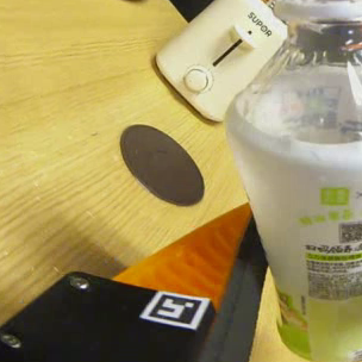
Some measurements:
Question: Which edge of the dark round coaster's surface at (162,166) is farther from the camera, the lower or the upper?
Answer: Upper.

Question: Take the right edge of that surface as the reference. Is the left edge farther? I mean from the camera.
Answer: No.

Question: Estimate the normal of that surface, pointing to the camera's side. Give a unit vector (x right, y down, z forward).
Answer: (0.61, -0.50, -0.62)

